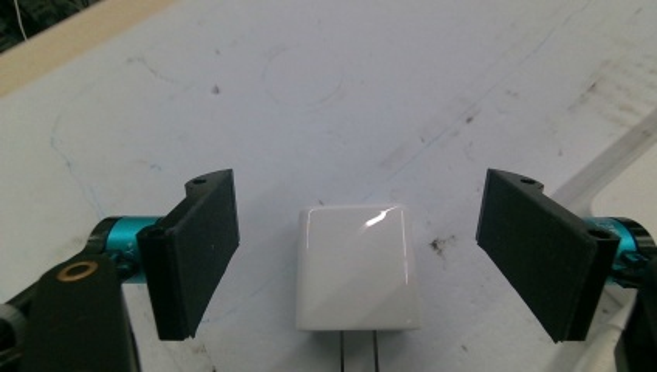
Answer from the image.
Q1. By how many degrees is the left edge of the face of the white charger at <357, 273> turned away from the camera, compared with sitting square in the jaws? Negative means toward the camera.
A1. 3

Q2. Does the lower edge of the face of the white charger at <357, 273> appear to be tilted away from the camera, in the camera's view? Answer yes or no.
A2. No

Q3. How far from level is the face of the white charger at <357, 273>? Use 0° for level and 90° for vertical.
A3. 2 deg

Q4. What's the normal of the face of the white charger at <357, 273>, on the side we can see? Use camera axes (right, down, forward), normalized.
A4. (-0.06, -0.45, -0.89)

